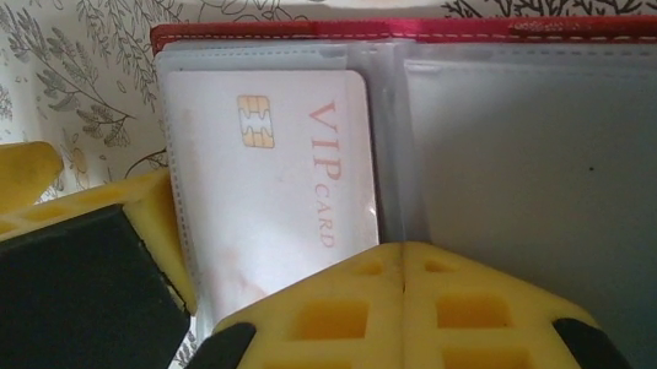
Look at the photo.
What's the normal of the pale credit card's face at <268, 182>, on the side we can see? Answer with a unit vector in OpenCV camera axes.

[-0.52, 0.38, -0.76]

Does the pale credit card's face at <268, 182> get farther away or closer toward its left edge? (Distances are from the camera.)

Farther away.

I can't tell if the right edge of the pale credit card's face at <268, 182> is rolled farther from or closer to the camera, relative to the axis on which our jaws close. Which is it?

Closer.

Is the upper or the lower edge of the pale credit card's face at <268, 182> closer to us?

Upper.

